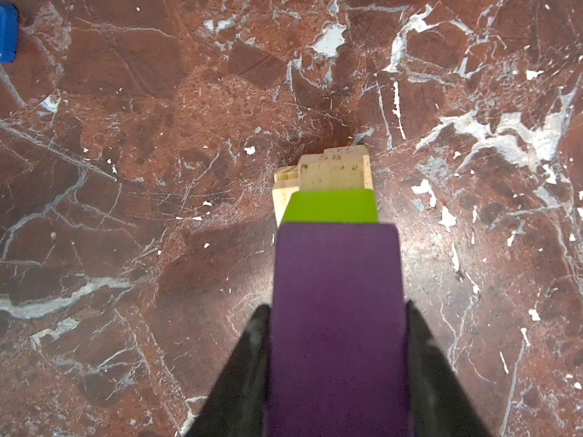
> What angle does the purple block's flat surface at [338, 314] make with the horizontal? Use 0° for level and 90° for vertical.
36 degrees
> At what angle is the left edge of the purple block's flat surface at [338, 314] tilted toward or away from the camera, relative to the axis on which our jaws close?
Away from the camera by 3 degrees
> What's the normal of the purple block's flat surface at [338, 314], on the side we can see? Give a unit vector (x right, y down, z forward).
x=-0.14, y=-0.23, z=-0.96
